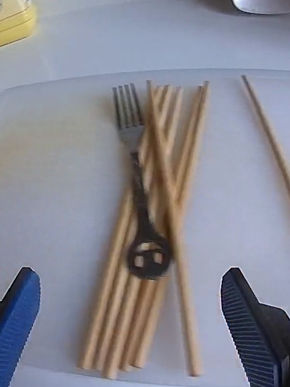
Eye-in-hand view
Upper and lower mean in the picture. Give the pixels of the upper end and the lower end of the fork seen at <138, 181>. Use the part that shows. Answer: <123, 84> and <152, 279>
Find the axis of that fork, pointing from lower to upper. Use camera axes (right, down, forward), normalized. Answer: (-0.13, -0.80, 0.59)
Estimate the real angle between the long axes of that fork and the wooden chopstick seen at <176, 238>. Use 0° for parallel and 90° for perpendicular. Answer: 4°.
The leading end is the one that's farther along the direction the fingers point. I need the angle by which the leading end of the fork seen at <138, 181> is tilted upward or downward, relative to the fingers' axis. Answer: 39° upward.
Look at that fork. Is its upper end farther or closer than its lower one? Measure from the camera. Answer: Farther.
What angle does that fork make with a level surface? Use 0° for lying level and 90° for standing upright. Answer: 3°.
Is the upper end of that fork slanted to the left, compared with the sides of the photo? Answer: Yes.
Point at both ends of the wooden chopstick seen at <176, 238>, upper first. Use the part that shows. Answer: <151, 101> and <196, 375>
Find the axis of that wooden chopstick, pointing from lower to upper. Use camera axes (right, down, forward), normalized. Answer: (-0.11, -0.84, 0.53)
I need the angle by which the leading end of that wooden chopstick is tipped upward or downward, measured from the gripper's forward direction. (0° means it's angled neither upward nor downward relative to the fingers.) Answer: 43° upward.
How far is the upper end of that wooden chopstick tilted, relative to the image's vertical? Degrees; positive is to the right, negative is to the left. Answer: -9
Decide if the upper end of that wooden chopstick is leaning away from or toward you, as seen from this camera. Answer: Away from me.
